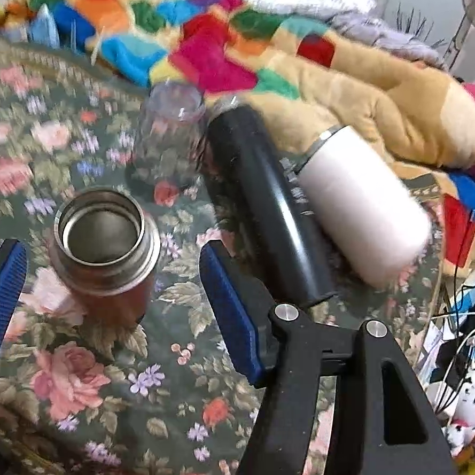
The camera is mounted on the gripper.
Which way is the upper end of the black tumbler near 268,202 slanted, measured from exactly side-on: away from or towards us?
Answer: away
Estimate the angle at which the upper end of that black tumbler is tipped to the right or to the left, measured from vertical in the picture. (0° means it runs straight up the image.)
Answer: 22 deg left
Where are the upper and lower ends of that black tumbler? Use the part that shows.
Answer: 220,100 and 306,308
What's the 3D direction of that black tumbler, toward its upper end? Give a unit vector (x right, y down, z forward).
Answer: (-0.31, -0.88, 0.35)
